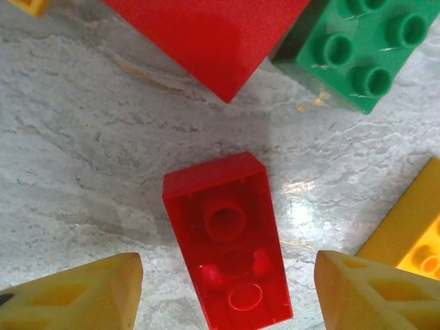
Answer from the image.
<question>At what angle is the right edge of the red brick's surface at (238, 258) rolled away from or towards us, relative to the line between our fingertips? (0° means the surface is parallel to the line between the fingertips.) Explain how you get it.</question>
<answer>Normal (right, down, forward): x=0.18, y=0.29, z=-0.94
Line between the fingertips: x=1.00, y=0.00, z=-0.03
Result: 12° away</answer>
